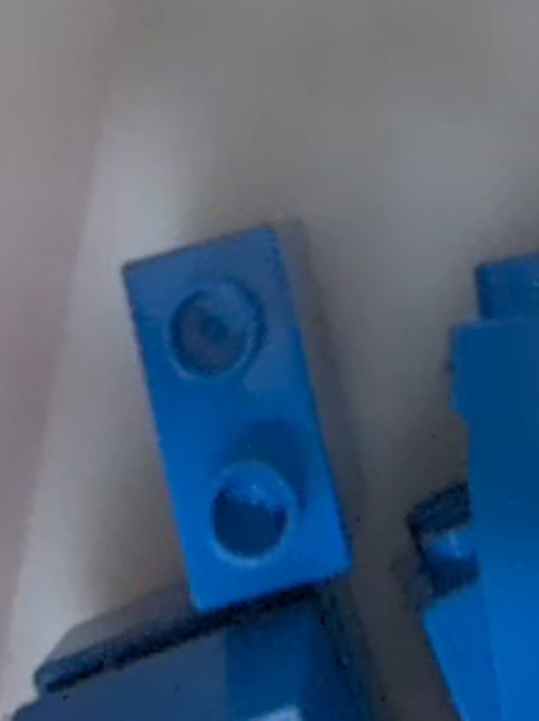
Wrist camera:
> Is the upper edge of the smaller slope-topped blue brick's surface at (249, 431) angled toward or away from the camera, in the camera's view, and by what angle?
7° toward the camera
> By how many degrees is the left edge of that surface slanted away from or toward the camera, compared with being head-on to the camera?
7° away from the camera
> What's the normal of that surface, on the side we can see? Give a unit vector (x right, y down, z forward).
x=-0.11, y=0.09, z=-0.99
